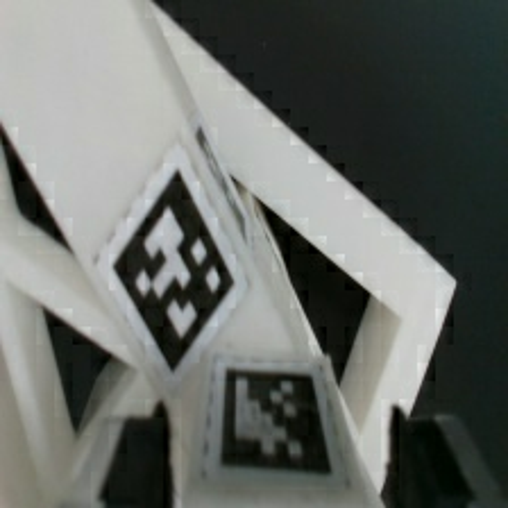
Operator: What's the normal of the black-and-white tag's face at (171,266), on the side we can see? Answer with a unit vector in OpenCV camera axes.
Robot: [0.09, 0.29, -0.95]
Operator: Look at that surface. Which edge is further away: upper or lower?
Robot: the lower edge
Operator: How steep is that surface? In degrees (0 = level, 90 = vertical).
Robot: 1 degree
